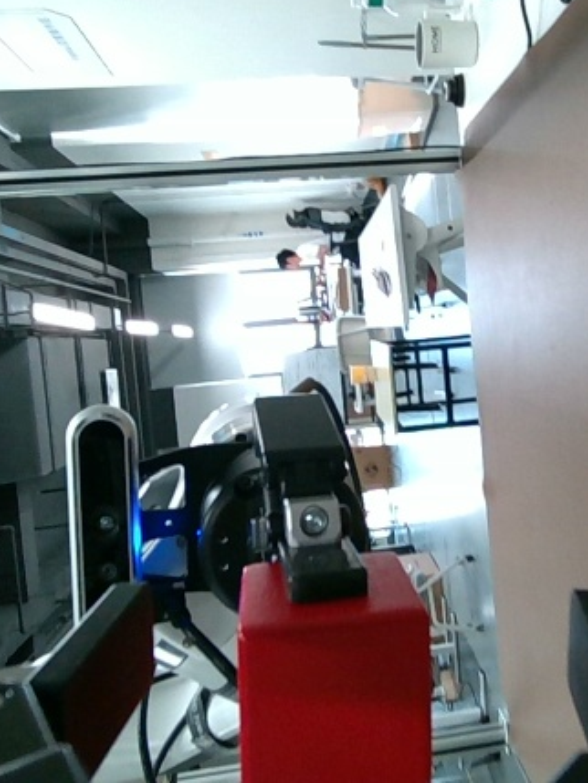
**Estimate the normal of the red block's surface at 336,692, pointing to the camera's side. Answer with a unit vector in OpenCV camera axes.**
[0.01, 0.15, -0.99]

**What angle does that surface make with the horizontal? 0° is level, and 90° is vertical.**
88 degrees

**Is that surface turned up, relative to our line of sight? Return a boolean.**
false

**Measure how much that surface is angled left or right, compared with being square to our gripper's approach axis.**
10 degrees right

